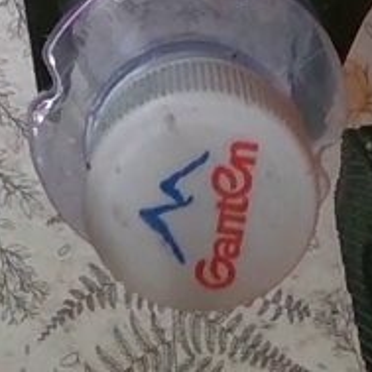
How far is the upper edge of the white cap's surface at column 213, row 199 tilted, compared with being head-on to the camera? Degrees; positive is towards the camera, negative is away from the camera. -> 29
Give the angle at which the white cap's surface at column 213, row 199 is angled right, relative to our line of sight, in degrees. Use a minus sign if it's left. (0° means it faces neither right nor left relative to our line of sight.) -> 8
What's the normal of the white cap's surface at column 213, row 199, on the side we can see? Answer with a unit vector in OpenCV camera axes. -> x=0.09, y=0.47, z=-0.88
